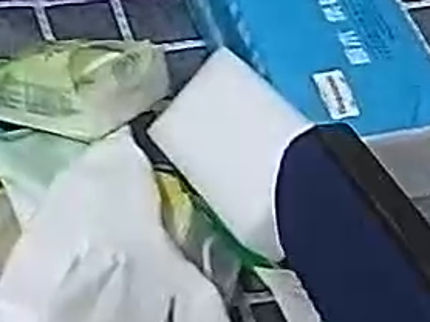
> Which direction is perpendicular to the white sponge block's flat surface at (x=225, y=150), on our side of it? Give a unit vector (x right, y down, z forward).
x=-0.46, y=-0.41, z=-0.79
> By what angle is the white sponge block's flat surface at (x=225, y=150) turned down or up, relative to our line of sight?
28 degrees up
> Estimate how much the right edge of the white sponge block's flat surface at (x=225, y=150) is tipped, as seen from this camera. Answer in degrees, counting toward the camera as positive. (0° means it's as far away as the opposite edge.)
30
